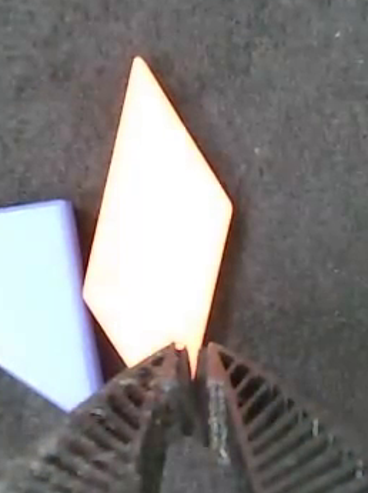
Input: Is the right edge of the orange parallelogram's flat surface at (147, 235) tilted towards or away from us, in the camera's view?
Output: Towards.
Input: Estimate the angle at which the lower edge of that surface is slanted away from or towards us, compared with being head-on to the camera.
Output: Towards by 4°.
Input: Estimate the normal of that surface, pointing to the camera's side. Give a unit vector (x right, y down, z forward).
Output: [-0.25, -0.05, -0.97]
